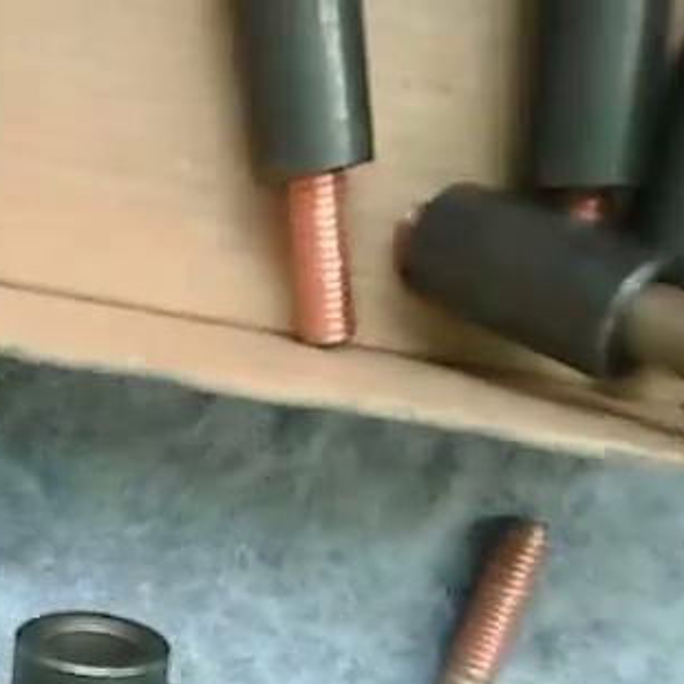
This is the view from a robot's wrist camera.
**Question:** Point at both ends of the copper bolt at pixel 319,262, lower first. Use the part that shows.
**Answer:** 329,346 and 309,175

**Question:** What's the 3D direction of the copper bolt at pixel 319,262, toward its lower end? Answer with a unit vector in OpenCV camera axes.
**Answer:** (0.13, 0.96, 0.25)

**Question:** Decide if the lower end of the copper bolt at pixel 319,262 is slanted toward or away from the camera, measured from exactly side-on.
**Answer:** Away

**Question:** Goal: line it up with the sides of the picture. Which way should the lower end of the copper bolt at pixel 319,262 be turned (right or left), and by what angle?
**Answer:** Turn it 7 deg left

